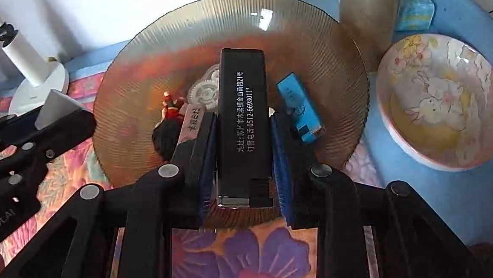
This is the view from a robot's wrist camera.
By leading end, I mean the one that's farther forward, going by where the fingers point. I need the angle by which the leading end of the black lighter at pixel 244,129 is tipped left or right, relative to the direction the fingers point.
1 deg left
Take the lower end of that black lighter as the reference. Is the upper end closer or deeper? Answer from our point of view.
deeper
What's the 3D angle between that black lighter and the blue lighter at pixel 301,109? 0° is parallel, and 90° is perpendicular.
20 deg
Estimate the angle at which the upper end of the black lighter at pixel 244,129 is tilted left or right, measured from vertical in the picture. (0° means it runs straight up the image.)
2 deg left
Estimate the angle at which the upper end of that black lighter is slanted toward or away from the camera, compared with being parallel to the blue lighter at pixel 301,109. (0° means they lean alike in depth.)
16 deg toward
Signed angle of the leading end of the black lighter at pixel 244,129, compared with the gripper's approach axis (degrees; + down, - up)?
-36
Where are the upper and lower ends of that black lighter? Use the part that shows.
241,48 and 246,209
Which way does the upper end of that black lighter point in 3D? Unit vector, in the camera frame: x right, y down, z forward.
(-0.03, -0.93, 0.36)
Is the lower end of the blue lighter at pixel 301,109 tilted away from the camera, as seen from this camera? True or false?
false
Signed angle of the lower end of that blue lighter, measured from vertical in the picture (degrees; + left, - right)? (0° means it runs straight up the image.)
-27
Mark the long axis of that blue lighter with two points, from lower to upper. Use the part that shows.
317,140 and 284,77
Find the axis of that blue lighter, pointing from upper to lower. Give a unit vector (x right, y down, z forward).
(0.21, 0.77, -0.60)
